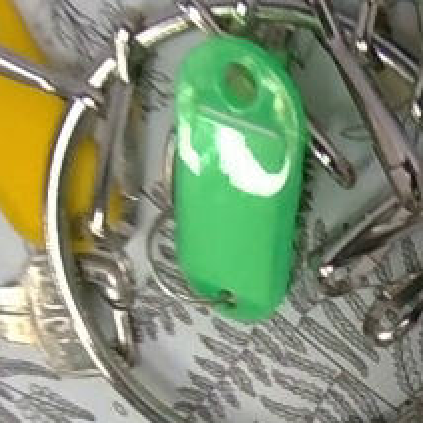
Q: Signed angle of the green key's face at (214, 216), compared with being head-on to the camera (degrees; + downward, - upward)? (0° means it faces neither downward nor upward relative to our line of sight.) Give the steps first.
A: Normal (right, down, forward): x=-0.48, y=0.33, z=-0.81
Result: 22
